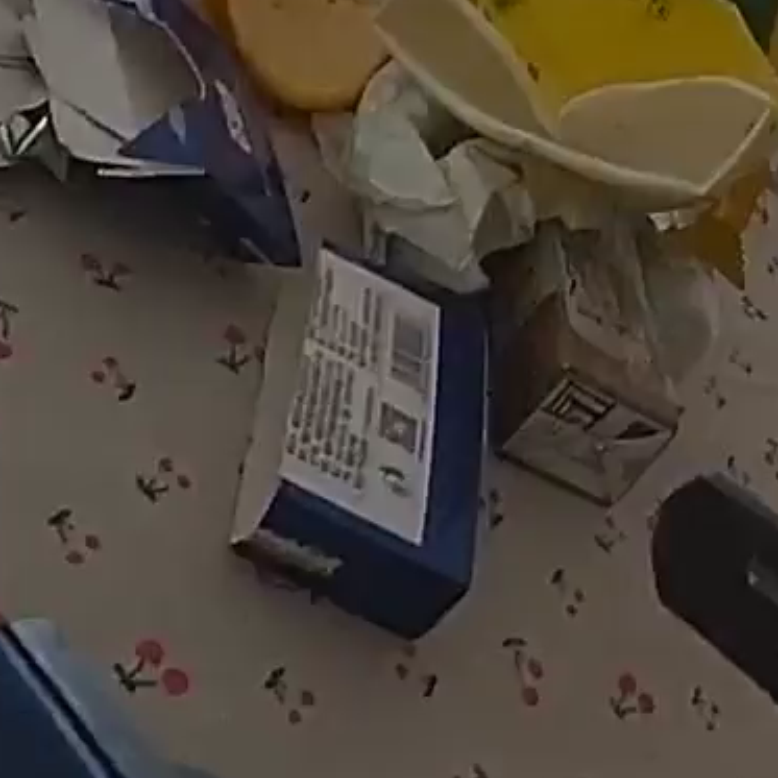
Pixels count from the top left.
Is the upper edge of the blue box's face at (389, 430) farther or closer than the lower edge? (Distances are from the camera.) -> farther
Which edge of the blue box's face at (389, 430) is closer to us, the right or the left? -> the left edge
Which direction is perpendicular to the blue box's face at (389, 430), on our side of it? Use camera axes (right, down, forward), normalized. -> (0.50, -0.61, -0.62)
